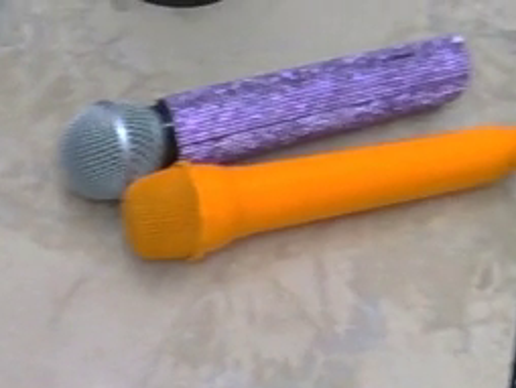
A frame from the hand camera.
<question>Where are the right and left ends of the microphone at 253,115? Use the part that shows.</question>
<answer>470,62 and 61,163</answer>
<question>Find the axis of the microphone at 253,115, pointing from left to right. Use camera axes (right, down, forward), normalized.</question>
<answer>(0.85, -0.20, 0.49)</answer>
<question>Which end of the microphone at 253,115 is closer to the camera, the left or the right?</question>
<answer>Left.</answer>
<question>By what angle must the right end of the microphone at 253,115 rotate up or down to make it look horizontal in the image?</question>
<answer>Turn it down by 14 degrees.</answer>
